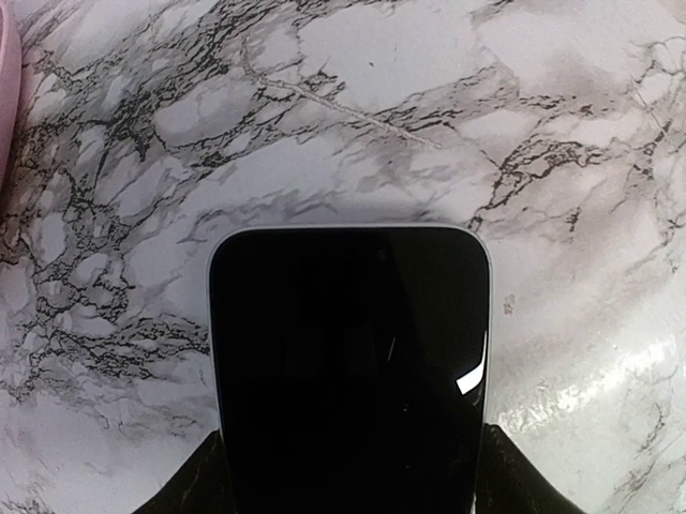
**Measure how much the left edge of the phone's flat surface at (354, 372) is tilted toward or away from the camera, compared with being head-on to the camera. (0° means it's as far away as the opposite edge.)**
Away by 1 deg

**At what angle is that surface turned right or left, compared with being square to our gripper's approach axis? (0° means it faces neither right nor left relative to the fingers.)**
Left by 1 deg

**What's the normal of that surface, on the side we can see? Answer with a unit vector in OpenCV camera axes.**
(-0.05, -0.02, -1.00)

